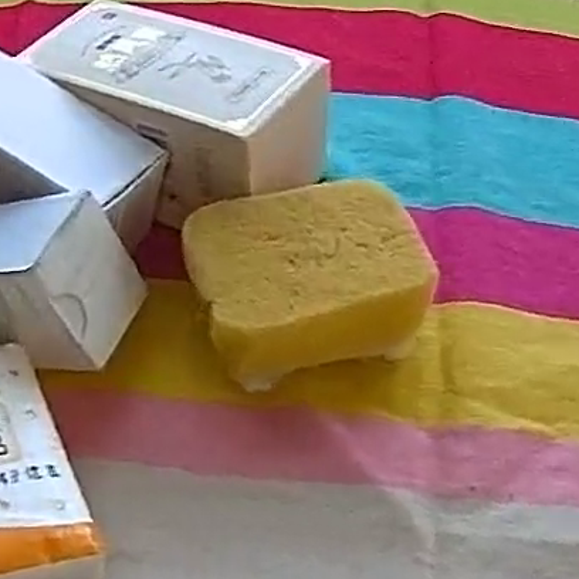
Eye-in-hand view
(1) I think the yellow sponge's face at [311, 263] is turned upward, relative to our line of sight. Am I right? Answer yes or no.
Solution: Yes
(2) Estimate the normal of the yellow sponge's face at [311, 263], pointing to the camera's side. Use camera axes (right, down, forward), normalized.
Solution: [0.06, -0.63, -0.77]
